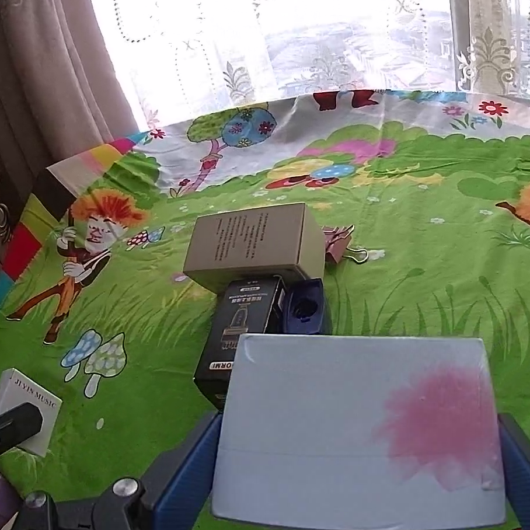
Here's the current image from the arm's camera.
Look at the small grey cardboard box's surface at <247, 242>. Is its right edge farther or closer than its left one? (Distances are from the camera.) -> closer
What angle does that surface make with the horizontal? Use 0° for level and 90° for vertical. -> 24 degrees
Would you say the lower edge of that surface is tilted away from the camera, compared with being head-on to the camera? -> nope
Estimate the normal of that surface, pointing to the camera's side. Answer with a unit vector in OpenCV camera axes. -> [-0.42, -0.42, -0.80]
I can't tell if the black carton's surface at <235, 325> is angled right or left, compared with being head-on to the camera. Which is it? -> left
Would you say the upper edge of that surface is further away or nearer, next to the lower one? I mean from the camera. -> further away
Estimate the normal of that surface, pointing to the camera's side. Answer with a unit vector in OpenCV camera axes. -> [-0.32, -0.75, -0.58]
